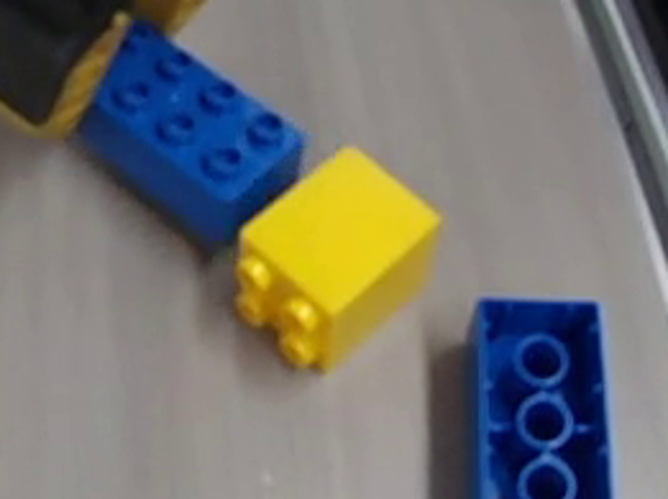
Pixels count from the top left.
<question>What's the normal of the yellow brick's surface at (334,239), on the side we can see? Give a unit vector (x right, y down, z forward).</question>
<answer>[0.09, -0.49, -0.87]</answer>
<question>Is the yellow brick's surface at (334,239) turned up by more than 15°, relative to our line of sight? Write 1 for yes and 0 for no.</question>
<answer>1</answer>
